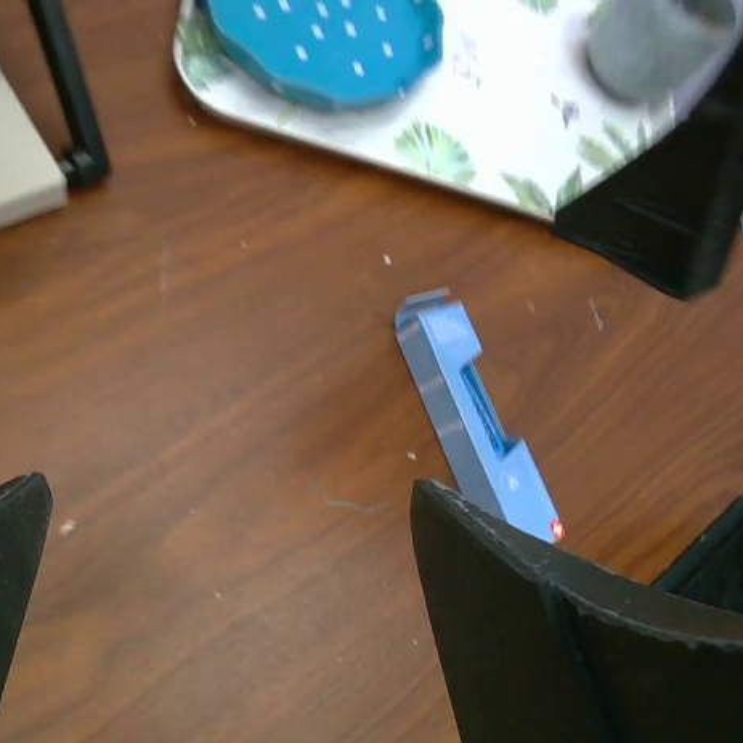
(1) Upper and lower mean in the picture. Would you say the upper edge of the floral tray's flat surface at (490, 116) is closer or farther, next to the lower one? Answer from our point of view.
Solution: farther
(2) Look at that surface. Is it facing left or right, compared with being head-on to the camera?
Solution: right
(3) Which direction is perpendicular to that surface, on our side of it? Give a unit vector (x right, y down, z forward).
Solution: (0.45, -0.32, -0.83)
